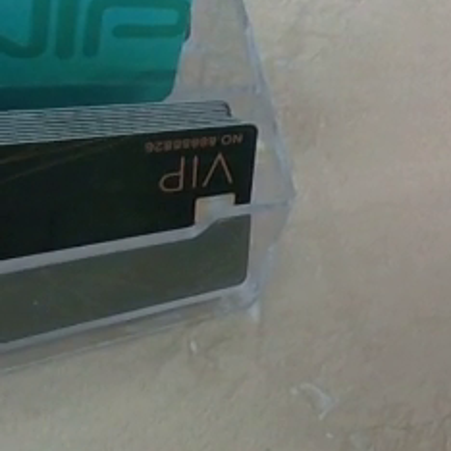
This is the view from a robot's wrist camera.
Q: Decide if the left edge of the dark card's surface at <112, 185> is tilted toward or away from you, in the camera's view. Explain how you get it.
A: Normal (right, down, forward): [0.52, 0.45, -0.73]
Result: toward
